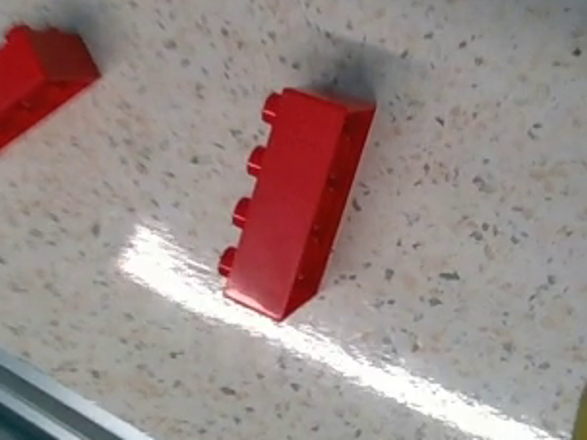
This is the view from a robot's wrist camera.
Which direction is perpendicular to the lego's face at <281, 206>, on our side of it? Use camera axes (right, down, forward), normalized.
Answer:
x=-0.32, y=0.18, z=-0.93
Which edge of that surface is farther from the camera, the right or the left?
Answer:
the left edge
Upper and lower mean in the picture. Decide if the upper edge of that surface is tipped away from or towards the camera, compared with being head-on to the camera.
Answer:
towards the camera
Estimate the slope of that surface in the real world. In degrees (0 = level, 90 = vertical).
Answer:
2°
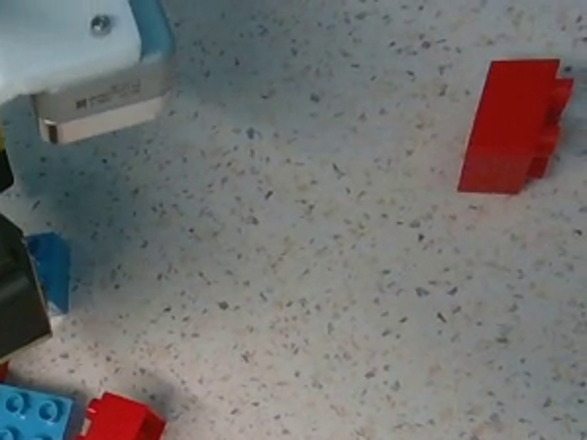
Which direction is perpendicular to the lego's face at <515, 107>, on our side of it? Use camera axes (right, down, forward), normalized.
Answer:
x=-0.10, y=-0.40, z=-0.91
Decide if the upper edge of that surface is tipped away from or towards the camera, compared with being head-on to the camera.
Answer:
away from the camera
